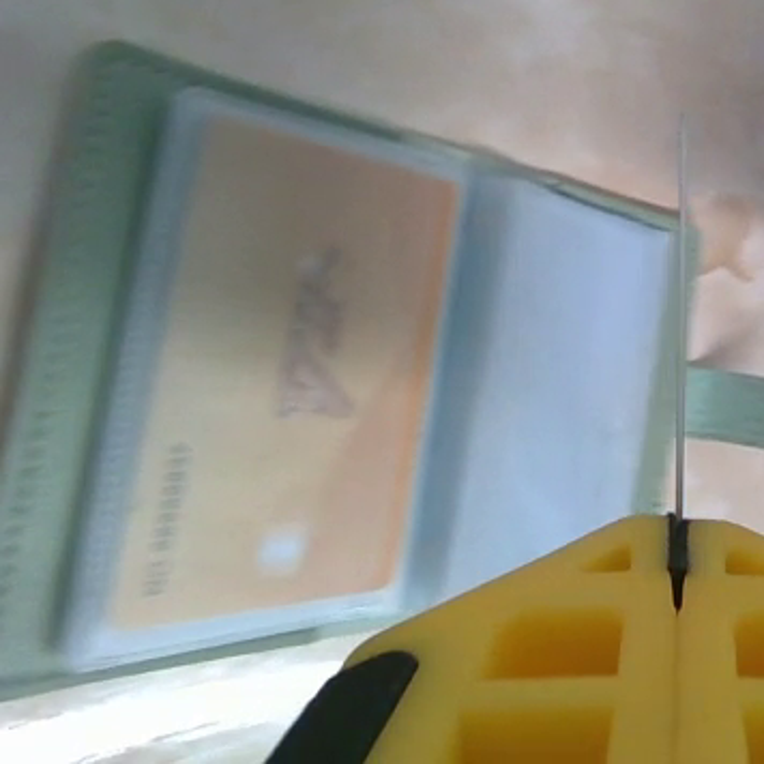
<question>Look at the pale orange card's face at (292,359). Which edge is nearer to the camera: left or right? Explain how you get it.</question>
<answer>Normal (right, down, forward): x=0.48, y=0.10, z=-0.87
Result: left</answer>
